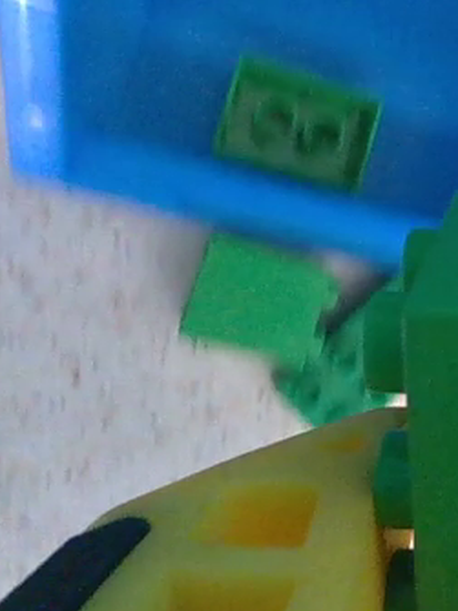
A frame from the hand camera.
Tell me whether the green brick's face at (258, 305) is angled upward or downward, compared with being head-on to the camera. Downward.
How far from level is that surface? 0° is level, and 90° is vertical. 0°.
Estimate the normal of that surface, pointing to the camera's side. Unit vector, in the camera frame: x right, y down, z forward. (0.02, 0.14, -0.99)
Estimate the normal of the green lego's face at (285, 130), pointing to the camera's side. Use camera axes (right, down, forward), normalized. (-0.09, 0.27, -0.96)
